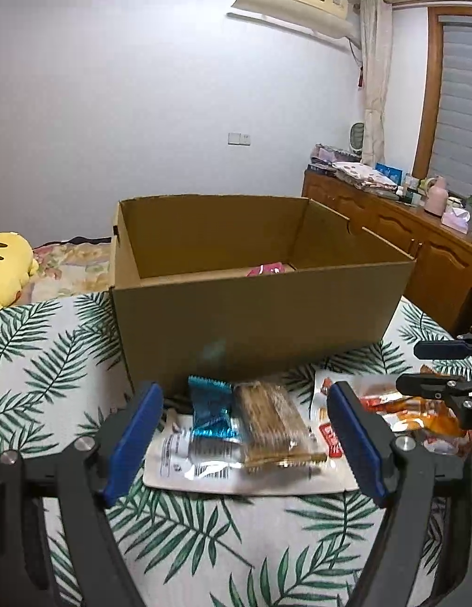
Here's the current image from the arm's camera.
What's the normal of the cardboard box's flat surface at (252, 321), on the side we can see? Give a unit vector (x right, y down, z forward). (0.35, 0.59, -0.73)
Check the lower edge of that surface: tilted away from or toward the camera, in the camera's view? Away from the camera
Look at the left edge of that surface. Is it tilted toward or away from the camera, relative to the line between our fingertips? Toward the camera
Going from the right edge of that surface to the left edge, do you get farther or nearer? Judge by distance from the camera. Nearer
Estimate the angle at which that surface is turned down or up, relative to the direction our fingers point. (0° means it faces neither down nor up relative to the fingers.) Down by 25 deg
